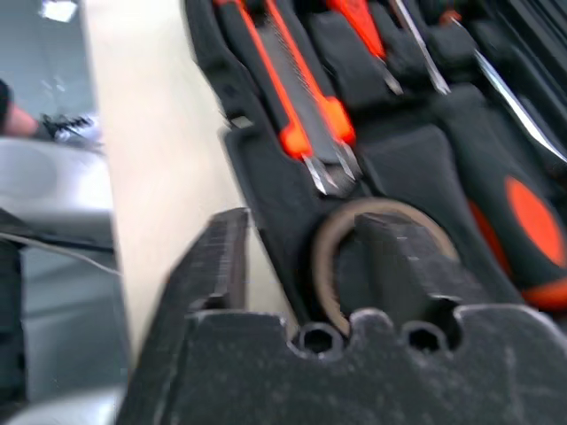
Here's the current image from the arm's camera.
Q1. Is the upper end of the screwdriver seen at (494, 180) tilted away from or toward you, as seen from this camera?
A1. Away

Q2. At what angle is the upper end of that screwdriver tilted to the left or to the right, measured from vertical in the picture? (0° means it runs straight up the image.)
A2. Left by 28°

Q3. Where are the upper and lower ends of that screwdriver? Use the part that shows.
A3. (434, 65) and (562, 309)

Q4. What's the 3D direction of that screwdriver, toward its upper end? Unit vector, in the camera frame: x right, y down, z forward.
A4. x=-0.26, y=-0.91, z=0.33

